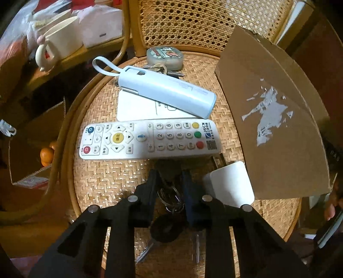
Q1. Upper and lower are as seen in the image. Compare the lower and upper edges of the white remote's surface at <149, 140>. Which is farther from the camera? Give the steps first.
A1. Normal (right, down, forward): x=0.09, y=-0.38, z=-0.92
Result: The upper edge

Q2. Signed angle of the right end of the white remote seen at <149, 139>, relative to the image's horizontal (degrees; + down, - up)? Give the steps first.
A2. Ends: right <220, 135>; left <78, 144>
Result: -3

